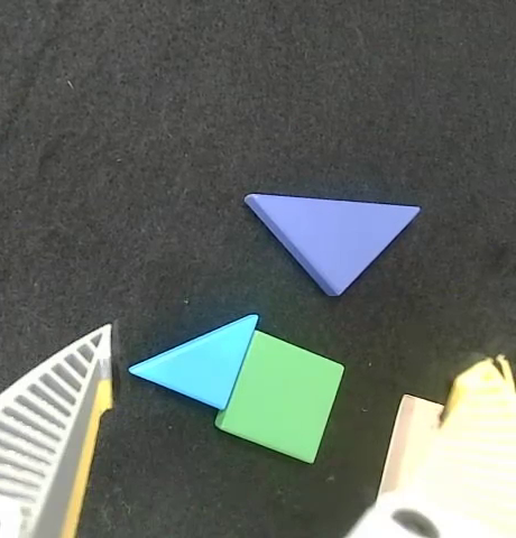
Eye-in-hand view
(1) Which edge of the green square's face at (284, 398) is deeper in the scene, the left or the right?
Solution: right
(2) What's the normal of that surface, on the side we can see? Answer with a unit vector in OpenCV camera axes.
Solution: (0.37, -0.06, -0.93)
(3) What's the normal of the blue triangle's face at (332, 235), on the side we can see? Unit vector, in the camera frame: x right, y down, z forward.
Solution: (0.35, -0.08, -0.93)
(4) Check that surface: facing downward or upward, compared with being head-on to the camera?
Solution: up
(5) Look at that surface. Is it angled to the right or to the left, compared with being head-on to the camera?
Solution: right
